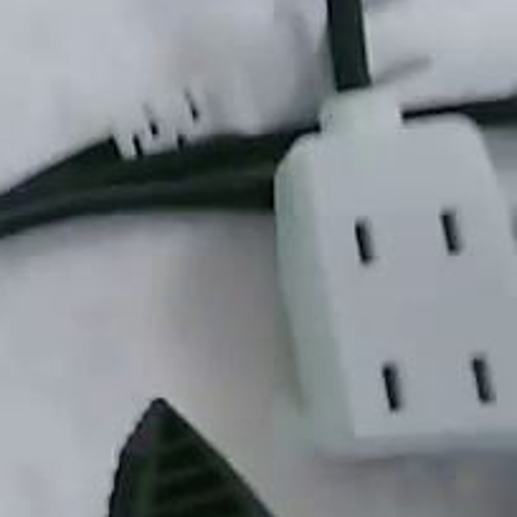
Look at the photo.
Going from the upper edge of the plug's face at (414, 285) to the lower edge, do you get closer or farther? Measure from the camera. closer
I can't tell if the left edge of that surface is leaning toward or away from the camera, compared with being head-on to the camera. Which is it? toward
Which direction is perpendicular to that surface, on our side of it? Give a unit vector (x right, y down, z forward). (0.12, -0.23, -0.97)
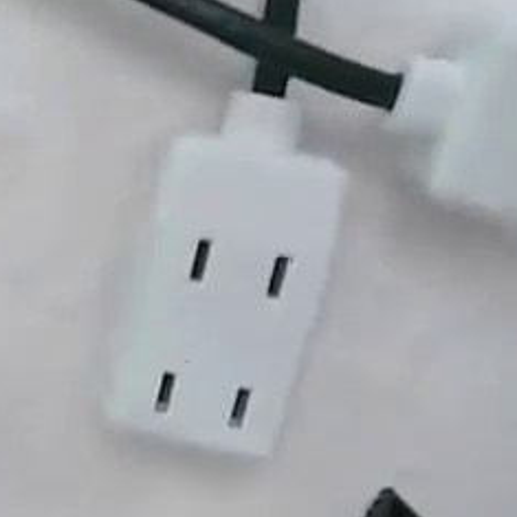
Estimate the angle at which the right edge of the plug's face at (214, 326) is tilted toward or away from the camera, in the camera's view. away by 8°
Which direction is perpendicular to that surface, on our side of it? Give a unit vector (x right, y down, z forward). (0.17, 0.21, -0.96)
